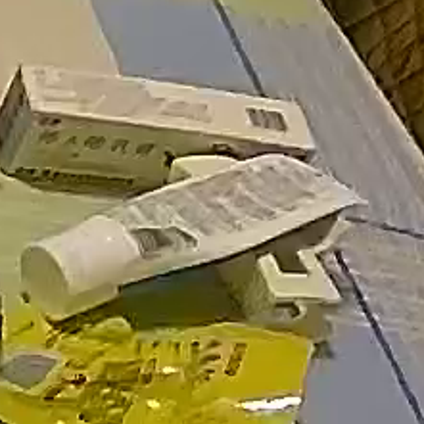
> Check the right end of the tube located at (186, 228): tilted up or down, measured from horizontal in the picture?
up
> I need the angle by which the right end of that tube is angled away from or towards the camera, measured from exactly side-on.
42° away
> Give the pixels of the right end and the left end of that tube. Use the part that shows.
(352, 177) and (19, 282)
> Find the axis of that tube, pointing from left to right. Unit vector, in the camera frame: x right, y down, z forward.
[0.71, -0.23, 0.67]
